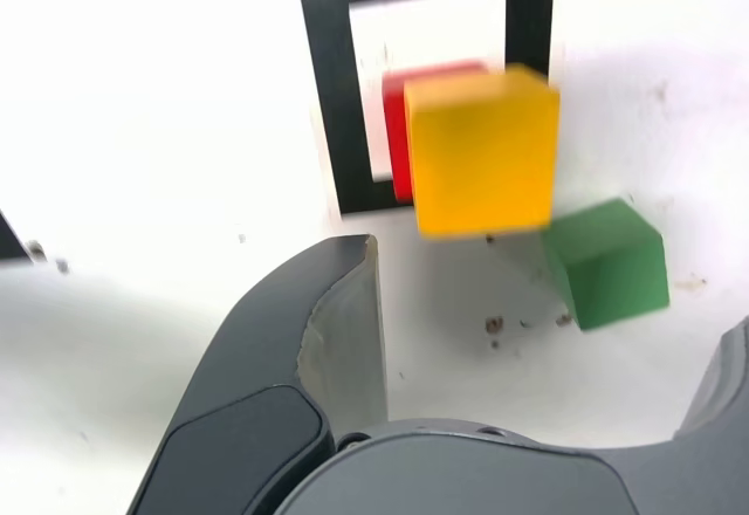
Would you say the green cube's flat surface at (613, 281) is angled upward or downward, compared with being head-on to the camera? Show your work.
Normal (right, down, forward): x=-0.05, y=0.41, z=-0.91
Result: Down
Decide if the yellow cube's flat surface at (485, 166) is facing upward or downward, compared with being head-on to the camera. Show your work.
Normal (right, down, forward): x=-0.02, y=0.56, z=-0.83
Result: Down
